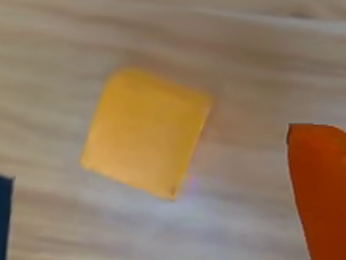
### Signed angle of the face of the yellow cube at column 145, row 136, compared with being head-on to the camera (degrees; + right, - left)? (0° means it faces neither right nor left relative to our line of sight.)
-8

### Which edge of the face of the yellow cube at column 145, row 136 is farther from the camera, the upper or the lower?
The lower edge.

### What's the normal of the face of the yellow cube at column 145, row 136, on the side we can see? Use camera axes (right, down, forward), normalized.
[-0.09, 0.16, -0.98]

